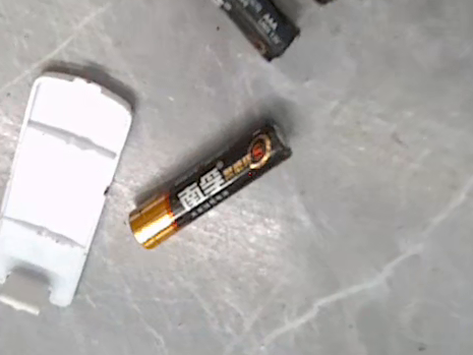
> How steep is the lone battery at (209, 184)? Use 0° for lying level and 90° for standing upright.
1°
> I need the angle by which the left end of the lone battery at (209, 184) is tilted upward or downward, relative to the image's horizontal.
34° down
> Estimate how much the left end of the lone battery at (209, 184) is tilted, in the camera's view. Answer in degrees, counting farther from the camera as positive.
18
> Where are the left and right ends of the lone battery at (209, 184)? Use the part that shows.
(133, 235) and (284, 133)
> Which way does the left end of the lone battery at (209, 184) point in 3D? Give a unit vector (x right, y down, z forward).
[-0.81, 0.51, 0.27]
